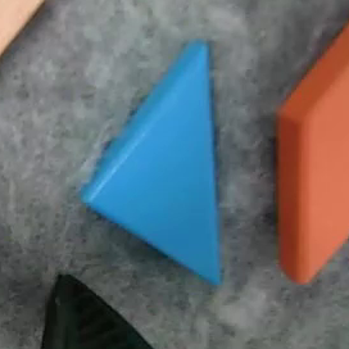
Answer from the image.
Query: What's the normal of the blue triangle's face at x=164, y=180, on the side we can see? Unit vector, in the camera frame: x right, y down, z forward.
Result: [0.34, 0.30, -0.89]
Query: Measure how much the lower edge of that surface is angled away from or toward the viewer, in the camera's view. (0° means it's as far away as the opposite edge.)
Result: away by 19 degrees
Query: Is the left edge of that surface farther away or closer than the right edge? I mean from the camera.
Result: closer
